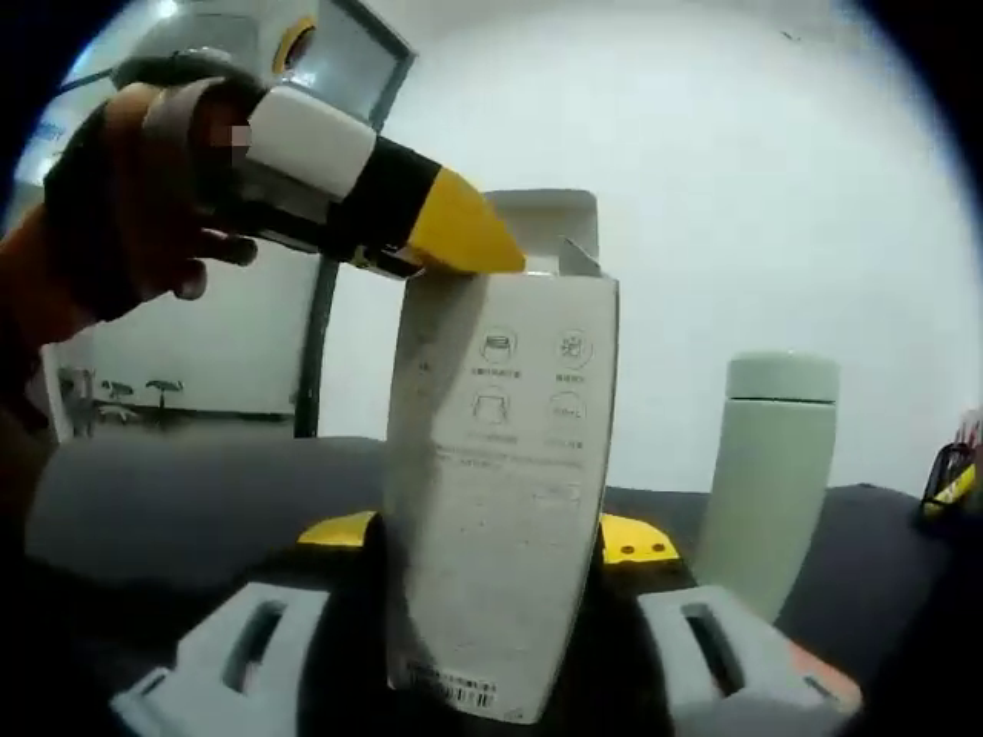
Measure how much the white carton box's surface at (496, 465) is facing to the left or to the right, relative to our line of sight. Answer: Left by 12°.
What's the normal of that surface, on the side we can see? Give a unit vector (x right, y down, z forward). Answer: (-0.22, -0.10, -0.97)
